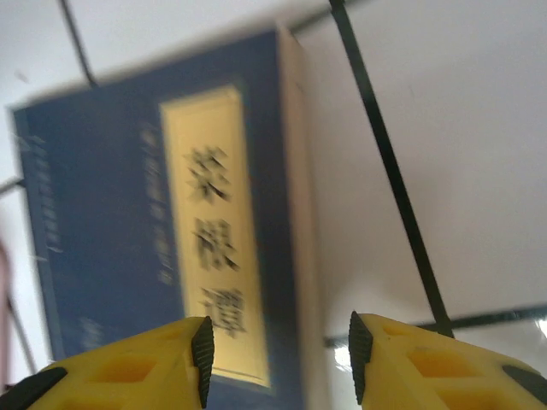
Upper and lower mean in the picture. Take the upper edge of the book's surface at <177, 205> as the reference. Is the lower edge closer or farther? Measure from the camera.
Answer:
farther
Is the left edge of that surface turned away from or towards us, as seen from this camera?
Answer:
away
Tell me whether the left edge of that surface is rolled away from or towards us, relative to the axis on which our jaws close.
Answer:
away
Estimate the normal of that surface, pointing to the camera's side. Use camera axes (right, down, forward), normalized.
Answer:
x=-0.42, y=0.14, z=-0.90
